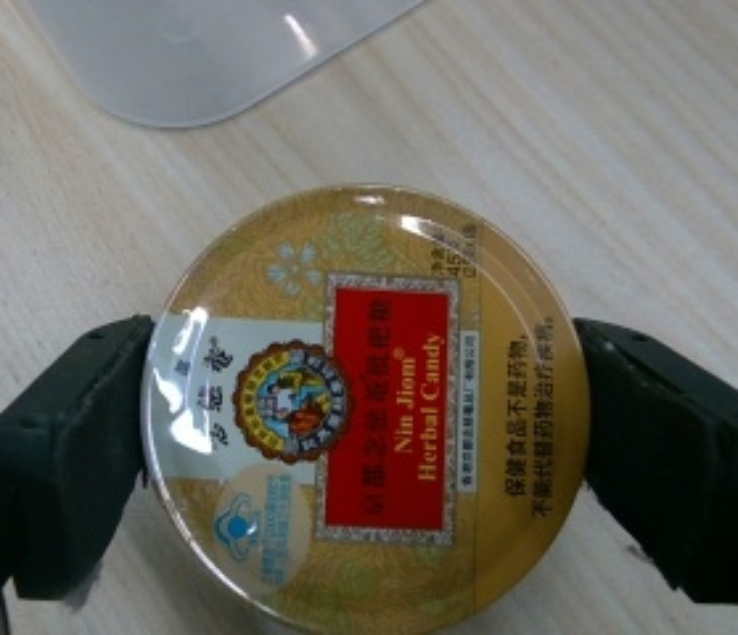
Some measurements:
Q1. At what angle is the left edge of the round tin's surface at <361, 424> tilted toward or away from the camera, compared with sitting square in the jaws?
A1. Toward the camera by 3 deg

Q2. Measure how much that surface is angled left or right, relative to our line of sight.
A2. Right by 8 deg

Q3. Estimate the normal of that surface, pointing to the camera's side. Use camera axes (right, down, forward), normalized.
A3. x=0.16, y=-0.08, z=-0.98

